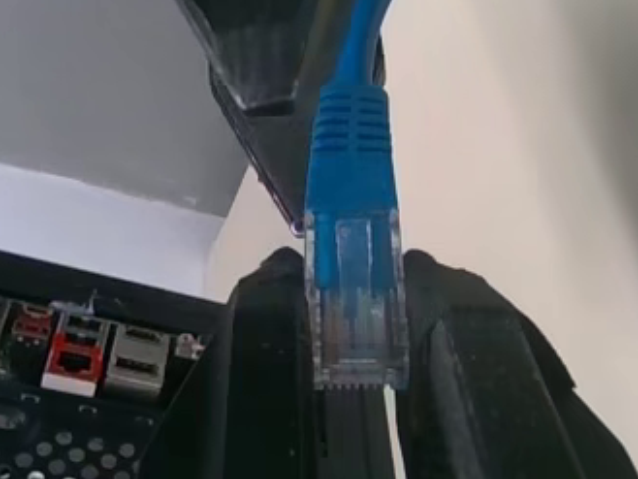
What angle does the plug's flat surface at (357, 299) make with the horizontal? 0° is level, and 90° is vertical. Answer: 71 degrees
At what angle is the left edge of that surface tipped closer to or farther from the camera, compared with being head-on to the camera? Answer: Closer by 3 degrees
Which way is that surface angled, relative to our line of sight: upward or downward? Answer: Up
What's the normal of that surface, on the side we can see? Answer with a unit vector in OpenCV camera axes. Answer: (0.00, -0.34, -0.94)
